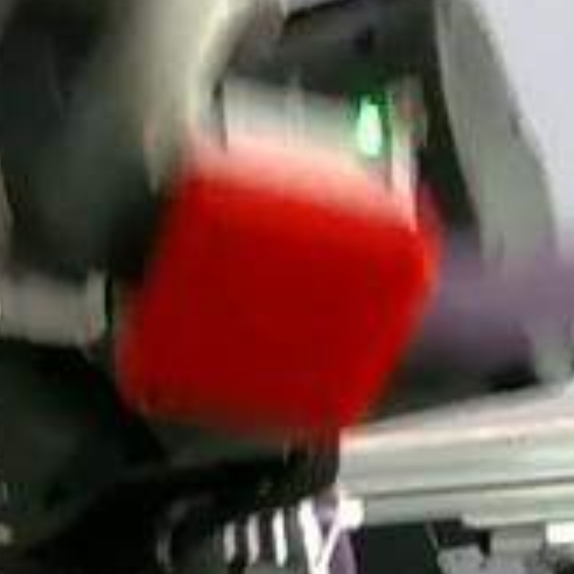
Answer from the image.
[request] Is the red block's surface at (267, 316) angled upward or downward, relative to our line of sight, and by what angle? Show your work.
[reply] Normal (right, down, forward): (0.01, 0.56, -0.83)
Result: downward by 35 degrees
